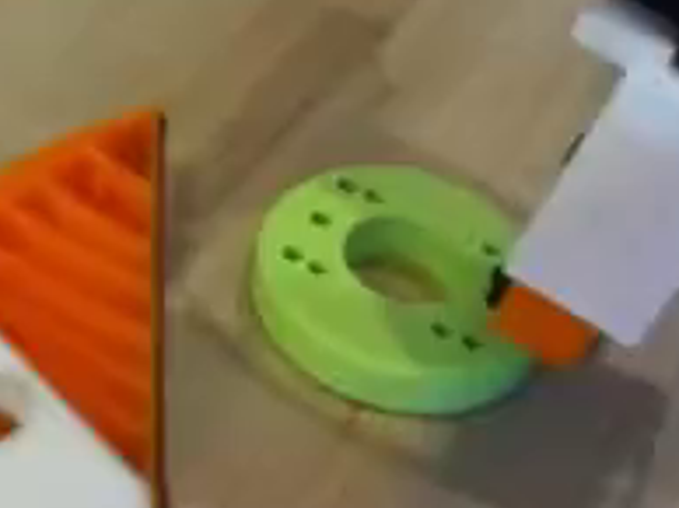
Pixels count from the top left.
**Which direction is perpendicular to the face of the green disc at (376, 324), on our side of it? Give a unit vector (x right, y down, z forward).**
(0.16, -0.70, -0.69)

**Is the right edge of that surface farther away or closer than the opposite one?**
farther away

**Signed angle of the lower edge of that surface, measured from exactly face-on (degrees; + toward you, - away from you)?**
43

